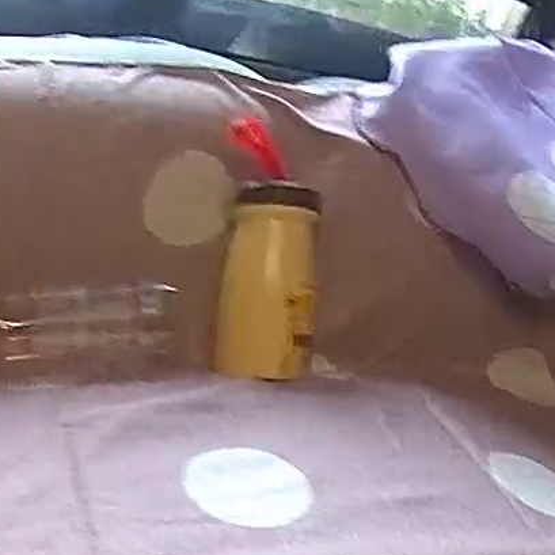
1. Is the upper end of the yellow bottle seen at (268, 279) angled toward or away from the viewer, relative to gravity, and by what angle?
Away from the viewer by 30 deg.
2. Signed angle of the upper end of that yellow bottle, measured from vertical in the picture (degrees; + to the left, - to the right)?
-5
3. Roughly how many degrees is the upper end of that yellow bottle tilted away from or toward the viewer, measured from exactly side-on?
Away from the viewer by 12 deg.
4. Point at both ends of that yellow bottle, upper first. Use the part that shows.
(277, 180) and (261, 379)
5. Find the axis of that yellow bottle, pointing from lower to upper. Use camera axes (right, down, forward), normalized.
(0.06, -0.98, 0.20)
